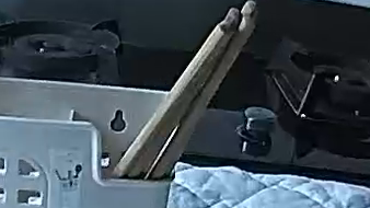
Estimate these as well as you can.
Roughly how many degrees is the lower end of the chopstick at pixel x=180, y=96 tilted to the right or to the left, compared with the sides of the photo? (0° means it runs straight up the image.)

Left by 34 degrees

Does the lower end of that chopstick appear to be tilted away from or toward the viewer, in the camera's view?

Away

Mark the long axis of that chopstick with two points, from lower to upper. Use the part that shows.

x=122, y=182 and x=237, y=10

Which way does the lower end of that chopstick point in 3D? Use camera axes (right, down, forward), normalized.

x=-0.44, y=0.64, z=0.64

